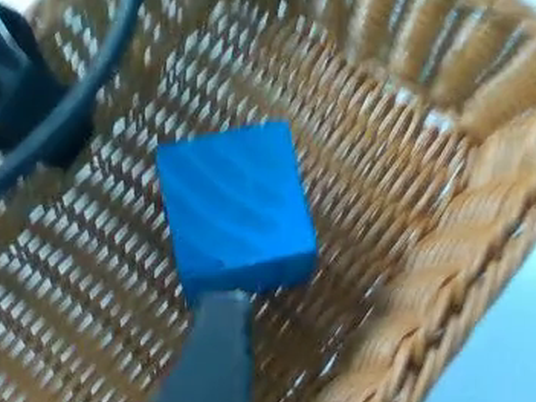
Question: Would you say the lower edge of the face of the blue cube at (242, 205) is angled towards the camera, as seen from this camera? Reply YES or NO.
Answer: YES

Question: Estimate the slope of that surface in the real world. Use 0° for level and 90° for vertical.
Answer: 3°

